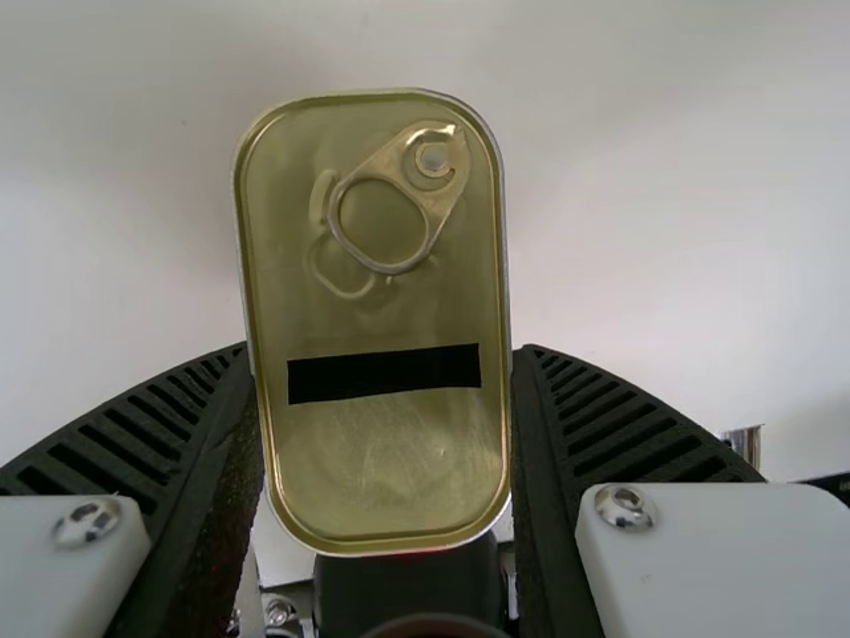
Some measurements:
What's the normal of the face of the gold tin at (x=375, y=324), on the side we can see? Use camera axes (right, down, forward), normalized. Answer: [0.04, 0.12, -0.99]
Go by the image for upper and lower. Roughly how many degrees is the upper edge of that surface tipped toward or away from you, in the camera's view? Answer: 8 degrees toward me.
